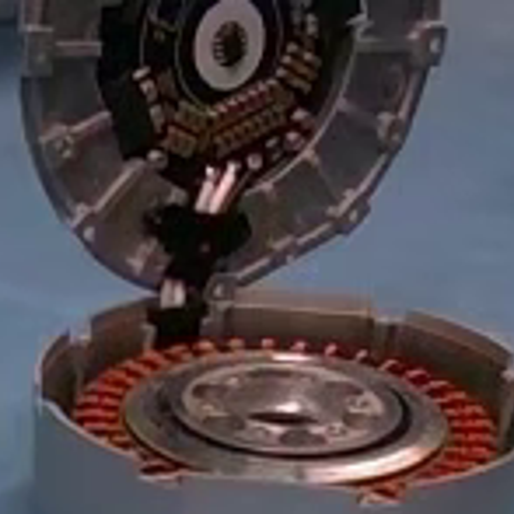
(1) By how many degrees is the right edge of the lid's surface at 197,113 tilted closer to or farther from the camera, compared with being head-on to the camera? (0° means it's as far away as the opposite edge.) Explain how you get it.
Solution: Normal (right, down, forward): (0.25, 0.22, -0.94)
Result: farther from the camera by 12 degrees
